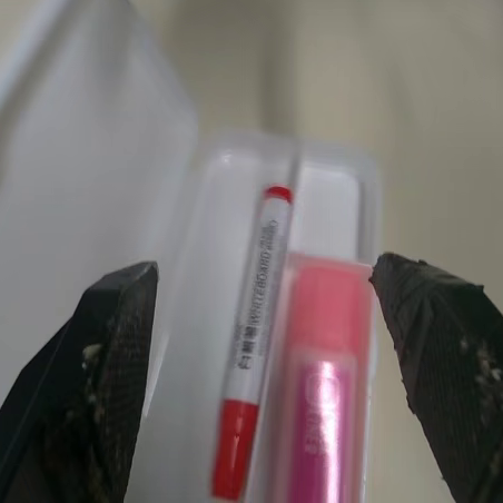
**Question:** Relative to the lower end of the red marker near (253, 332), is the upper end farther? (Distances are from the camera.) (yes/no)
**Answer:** Yes

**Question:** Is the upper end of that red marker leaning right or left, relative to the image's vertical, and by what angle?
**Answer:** Right by 9°

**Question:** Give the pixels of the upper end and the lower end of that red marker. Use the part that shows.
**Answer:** (277, 185) and (226, 499)

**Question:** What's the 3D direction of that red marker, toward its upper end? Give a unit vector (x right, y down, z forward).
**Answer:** (0.16, -0.90, 0.41)

